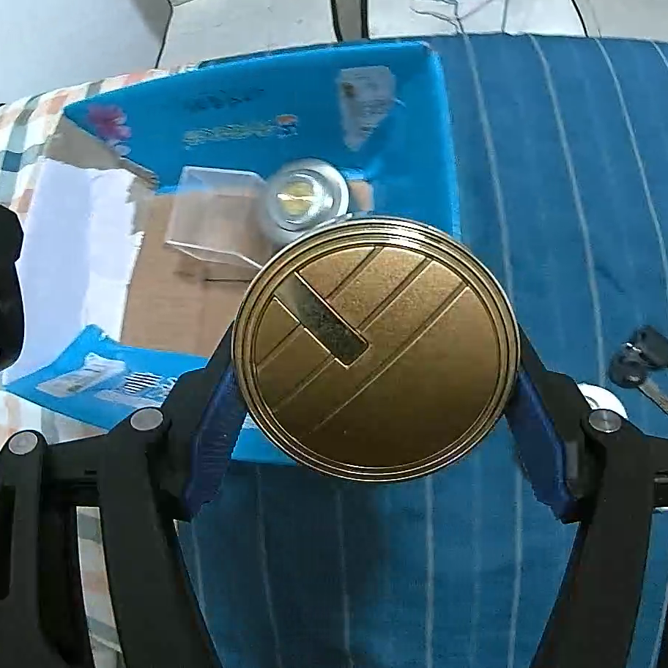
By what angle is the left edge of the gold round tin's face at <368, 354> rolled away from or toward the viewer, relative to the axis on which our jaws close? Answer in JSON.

{"direction": "away", "degrees": 2}

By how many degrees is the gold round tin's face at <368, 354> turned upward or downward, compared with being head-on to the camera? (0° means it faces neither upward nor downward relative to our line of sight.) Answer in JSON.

{"direction": "down", "degrees": 13}

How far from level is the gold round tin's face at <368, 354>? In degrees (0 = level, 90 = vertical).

16 degrees

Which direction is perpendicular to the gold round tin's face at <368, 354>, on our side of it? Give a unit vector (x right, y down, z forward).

[-0.11, 0.17, -0.98]

